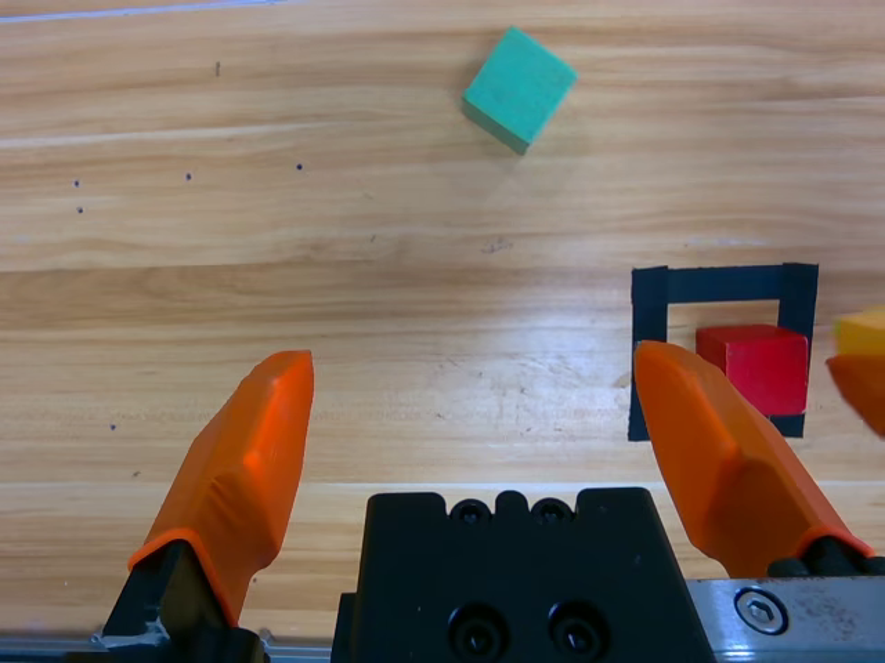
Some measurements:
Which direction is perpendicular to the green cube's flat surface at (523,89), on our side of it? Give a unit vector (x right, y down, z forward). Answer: [-0.07, 0.14, -0.99]
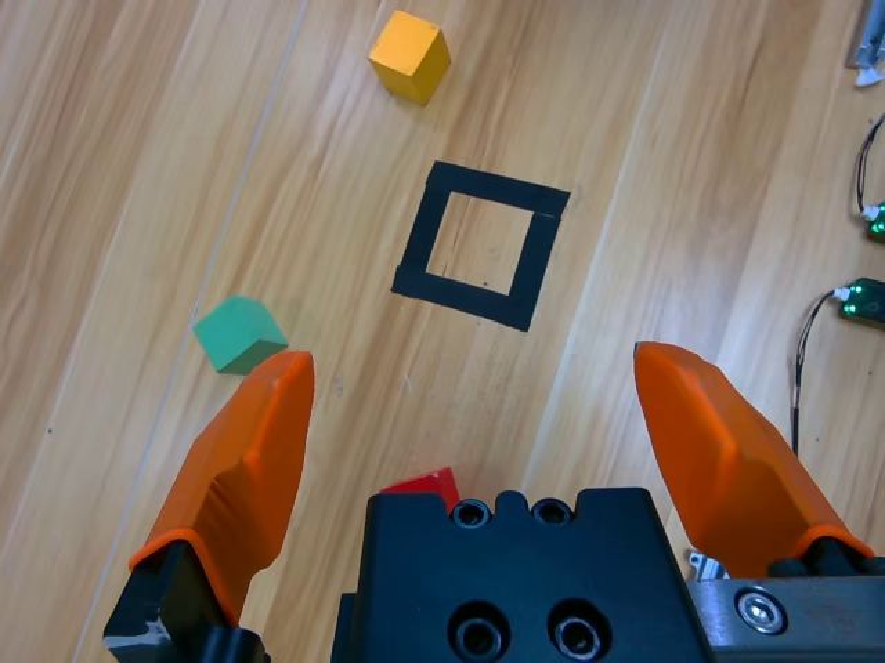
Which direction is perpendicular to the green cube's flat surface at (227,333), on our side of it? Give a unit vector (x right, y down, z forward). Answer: [-0.25, -0.14, -0.96]
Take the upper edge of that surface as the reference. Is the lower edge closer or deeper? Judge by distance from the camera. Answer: closer
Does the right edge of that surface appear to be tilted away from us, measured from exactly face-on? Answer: no
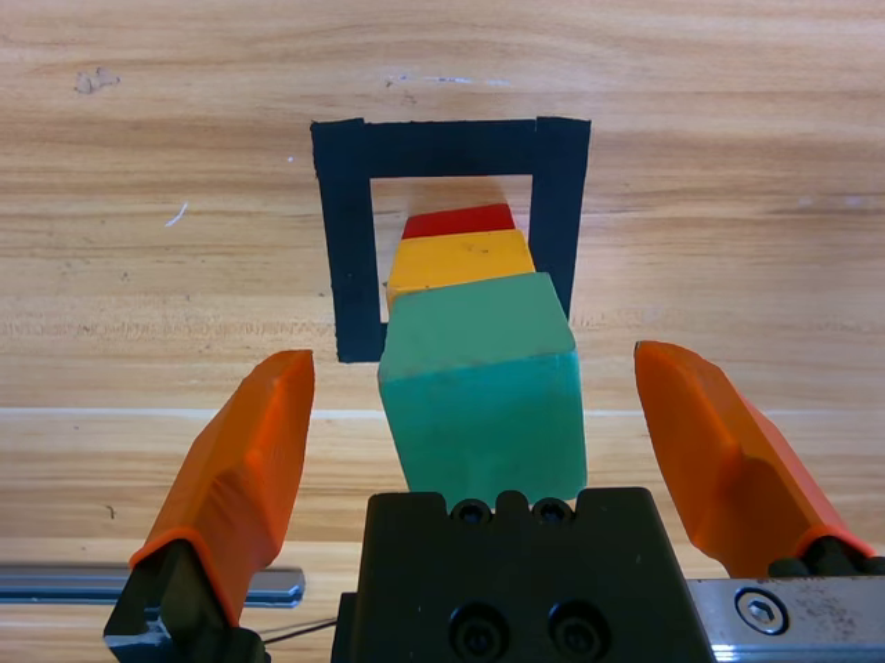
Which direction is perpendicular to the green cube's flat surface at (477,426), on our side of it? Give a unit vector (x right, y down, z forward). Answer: [0.04, 0.40, -0.91]
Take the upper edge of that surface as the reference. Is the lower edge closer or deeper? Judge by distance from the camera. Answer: deeper
